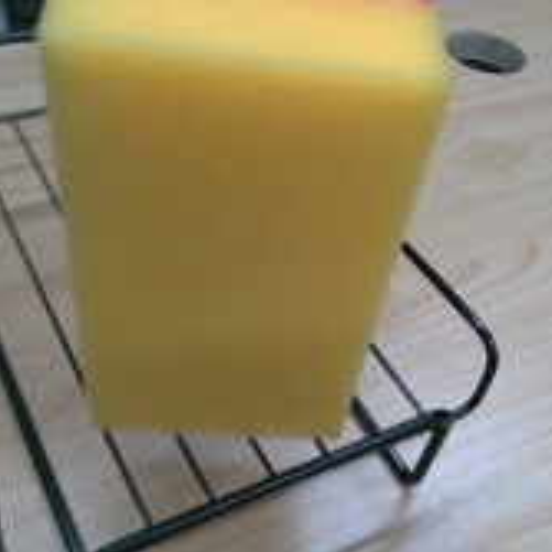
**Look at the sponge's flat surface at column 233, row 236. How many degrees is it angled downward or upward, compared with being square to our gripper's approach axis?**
Downward by 33 degrees

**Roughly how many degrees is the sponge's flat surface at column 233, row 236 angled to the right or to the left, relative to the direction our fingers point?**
To the right by 4 degrees

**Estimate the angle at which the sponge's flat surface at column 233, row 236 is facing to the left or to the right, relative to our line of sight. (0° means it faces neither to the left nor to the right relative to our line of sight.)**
To the right by 1 degree

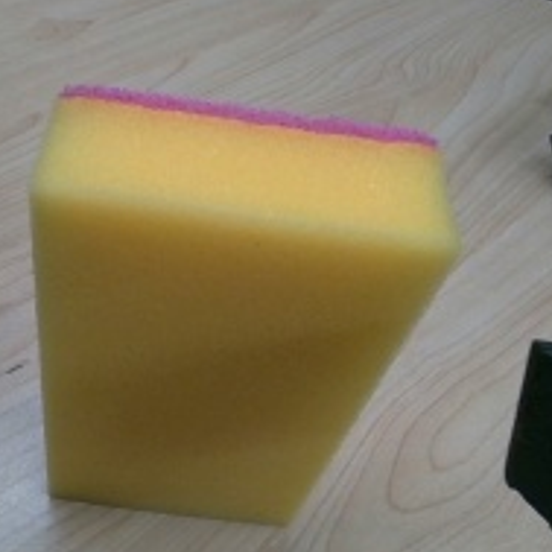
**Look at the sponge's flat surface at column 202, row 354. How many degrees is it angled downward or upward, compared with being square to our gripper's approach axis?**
Downward by 30 degrees

